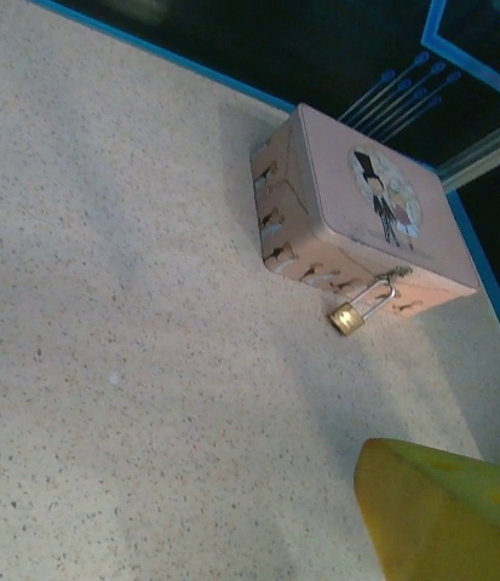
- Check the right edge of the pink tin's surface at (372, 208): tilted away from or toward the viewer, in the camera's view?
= Away from the viewer.
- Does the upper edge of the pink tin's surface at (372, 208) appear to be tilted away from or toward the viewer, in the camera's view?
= Away from the viewer.
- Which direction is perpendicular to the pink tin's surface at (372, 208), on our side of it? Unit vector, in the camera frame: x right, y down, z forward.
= [0.64, -0.40, -0.65]
